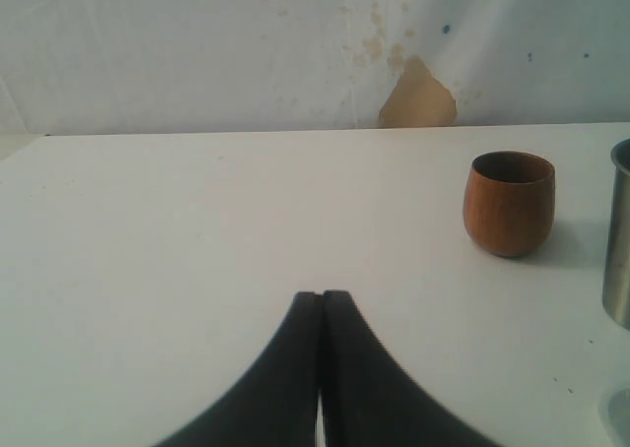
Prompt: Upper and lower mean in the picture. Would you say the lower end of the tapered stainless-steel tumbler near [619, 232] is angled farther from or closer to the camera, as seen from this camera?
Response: farther

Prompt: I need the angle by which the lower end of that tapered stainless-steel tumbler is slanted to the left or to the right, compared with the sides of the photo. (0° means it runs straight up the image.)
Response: 3° left

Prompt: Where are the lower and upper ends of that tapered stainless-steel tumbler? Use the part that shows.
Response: [614, 327] and [624, 139]

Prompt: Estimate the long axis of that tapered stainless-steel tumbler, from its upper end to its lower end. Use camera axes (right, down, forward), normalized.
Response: x=0.17, y=0.90, z=0.41

